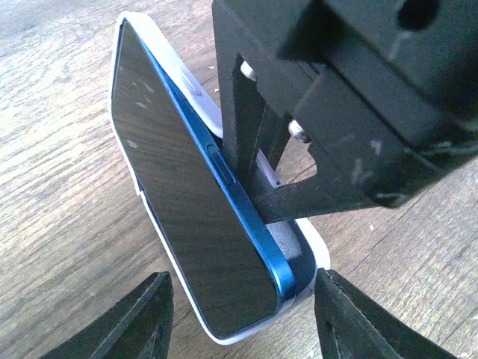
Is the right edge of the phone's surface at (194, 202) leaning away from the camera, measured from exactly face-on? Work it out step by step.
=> Normal (right, down, forward): x=-0.79, y=0.22, z=-0.57
Result: no
